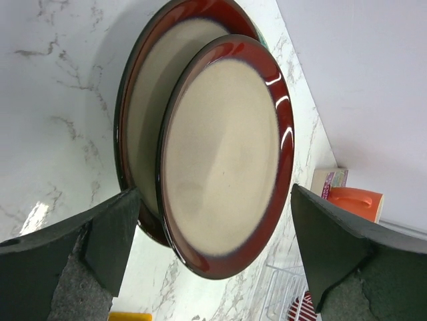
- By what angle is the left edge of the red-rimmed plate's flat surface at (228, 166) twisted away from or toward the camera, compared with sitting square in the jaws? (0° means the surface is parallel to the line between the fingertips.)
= Toward by 51°
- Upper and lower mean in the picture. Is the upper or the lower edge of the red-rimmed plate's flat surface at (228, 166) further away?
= Lower
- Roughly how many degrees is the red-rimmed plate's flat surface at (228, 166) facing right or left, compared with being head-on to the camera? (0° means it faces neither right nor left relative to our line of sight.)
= Right by 54°
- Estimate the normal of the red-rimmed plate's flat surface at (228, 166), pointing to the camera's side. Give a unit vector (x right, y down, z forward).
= x=0.77, y=0.12, z=-0.63
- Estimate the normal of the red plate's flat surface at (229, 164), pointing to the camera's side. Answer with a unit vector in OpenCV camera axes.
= x=0.77, y=0.12, z=-0.63
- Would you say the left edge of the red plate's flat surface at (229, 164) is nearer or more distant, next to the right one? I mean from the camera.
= Nearer
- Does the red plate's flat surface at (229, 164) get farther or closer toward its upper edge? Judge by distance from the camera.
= Closer
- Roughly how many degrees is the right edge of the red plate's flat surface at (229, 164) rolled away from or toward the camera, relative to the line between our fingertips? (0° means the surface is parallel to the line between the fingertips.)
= Away by 51°
